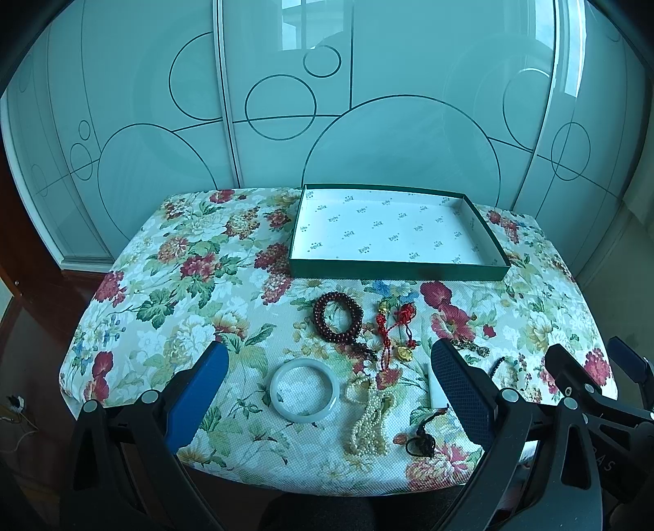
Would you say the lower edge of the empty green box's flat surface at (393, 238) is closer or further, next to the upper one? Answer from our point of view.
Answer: Closer
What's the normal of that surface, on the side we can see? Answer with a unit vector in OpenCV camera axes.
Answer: [-0.01, -0.69, -0.72]
